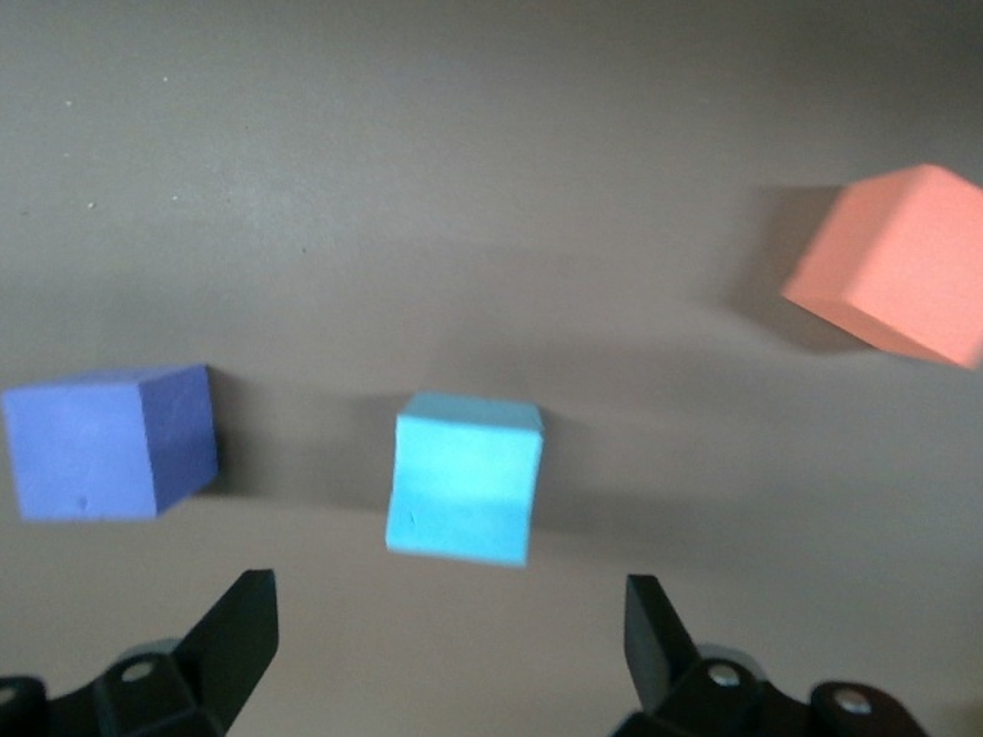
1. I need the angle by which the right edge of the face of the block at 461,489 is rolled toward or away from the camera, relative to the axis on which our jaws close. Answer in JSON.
{"direction": "toward", "degrees": 3}
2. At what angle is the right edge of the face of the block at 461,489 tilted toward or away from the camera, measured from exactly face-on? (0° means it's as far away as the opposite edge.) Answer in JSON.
{"direction": "toward", "degrees": 6}
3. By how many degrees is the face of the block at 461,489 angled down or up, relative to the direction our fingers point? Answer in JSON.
{"direction": "down", "degrees": 1}
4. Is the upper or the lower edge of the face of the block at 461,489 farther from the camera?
Lower
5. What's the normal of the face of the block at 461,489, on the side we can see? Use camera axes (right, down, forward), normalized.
x=-0.05, y=0.13, z=-0.99
